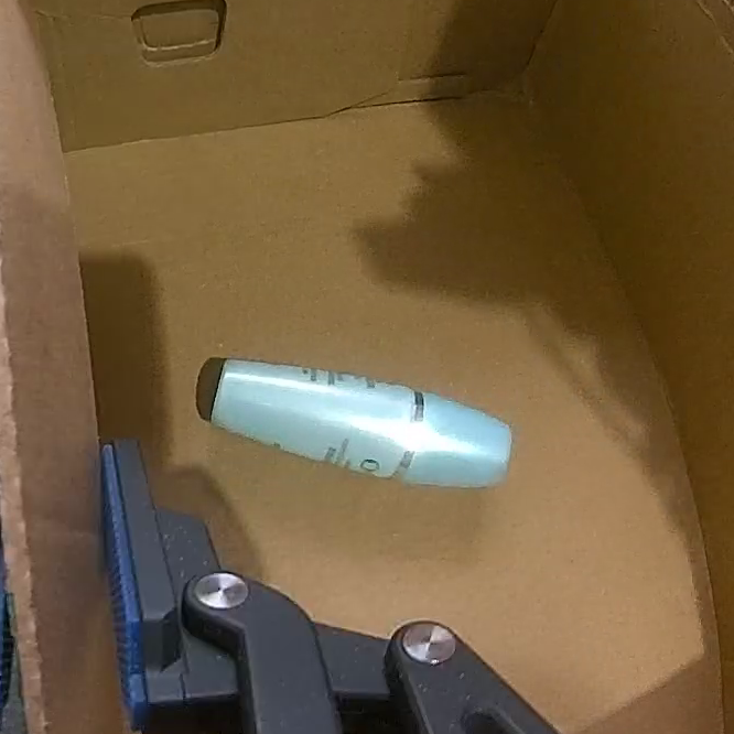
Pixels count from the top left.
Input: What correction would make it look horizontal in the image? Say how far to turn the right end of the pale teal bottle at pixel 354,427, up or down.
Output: Turn it up by 13°
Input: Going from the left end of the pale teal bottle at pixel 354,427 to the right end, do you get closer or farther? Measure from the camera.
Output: Farther
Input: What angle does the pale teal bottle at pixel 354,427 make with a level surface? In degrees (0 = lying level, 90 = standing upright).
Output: 5°
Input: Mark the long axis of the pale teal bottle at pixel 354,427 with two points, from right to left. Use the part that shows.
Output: 510,462 and 197,388
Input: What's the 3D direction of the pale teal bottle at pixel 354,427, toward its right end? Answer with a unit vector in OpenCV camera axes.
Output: [0.96, 0.23, 0.16]
